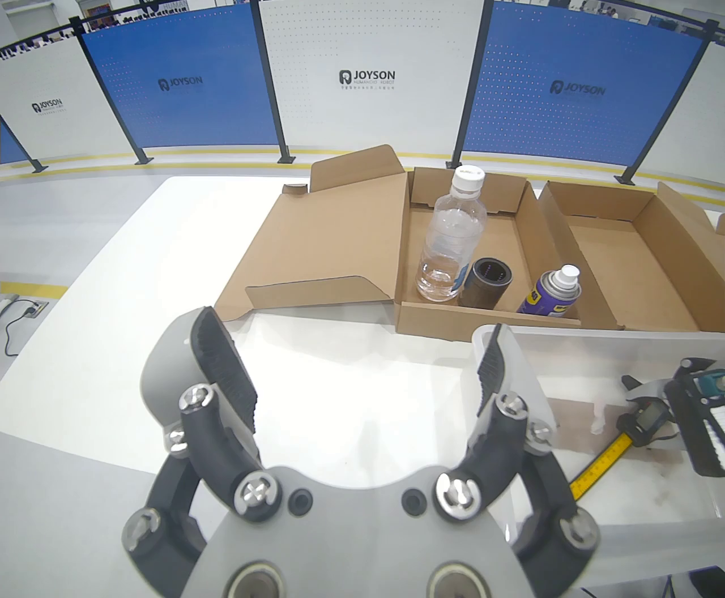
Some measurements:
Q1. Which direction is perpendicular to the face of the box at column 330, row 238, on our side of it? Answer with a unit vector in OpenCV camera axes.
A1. x=-0.25, y=-0.63, z=-0.73

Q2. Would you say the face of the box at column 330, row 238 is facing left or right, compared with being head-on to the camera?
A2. left

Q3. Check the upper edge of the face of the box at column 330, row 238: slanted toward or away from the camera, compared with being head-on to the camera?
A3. away from the camera

